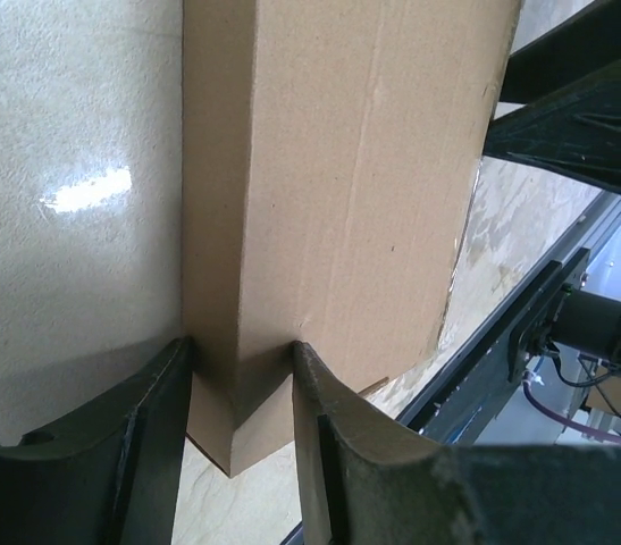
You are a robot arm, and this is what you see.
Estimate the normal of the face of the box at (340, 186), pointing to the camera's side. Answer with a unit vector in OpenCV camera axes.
(0.72, 0.34, -0.61)
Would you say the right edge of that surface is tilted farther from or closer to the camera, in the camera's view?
farther
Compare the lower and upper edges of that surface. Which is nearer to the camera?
upper
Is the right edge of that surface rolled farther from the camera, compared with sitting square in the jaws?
yep
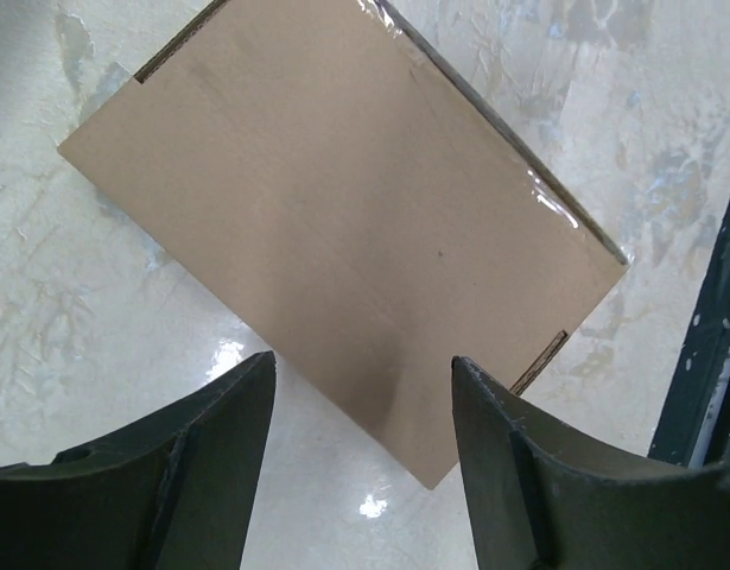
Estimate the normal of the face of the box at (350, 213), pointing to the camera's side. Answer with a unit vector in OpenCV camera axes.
(0.09, 0.02, -1.00)
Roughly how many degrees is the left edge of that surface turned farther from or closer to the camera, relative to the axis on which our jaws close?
closer by 7°
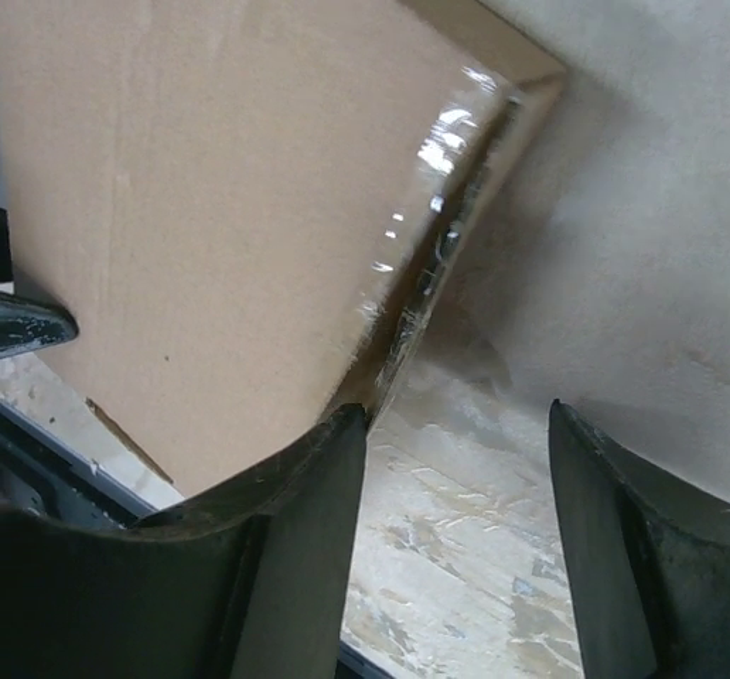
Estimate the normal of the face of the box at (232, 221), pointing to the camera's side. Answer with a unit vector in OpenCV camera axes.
(-0.60, 0.45, -0.67)
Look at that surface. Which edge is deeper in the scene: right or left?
left
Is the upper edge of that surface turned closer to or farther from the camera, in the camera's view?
closer
